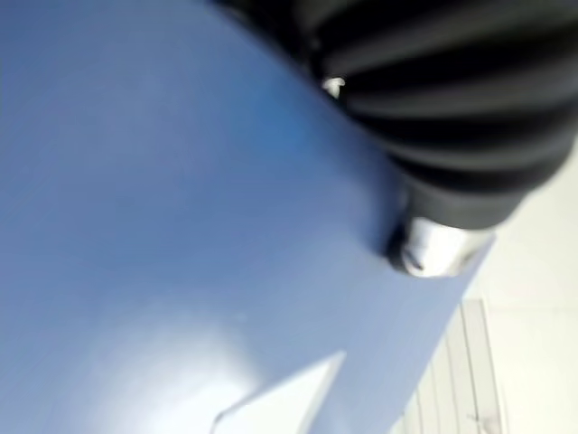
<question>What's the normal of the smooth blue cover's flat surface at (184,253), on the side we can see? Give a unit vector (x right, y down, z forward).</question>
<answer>x=0.54, y=0.22, z=-0.81</answer>
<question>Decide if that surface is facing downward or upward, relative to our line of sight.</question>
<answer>down</answer>
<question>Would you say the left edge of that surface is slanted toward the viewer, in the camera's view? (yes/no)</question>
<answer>yes</answer>
